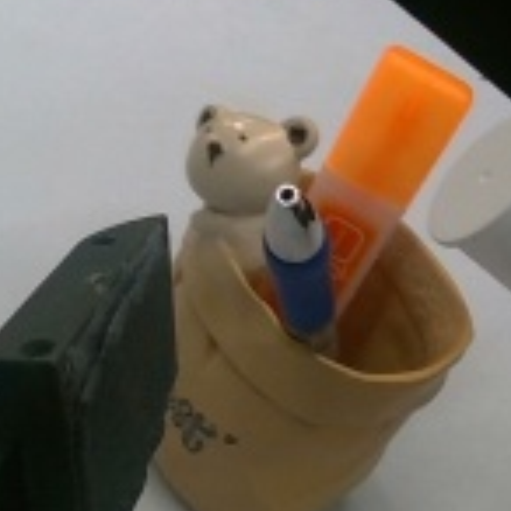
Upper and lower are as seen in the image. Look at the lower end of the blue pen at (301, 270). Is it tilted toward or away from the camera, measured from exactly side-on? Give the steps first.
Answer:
Ends: lower (317, 355); upper (284, 185)
Axis, upper to lower (right, down, forward): [0.14, 0.44, 0.89]
Result: Away
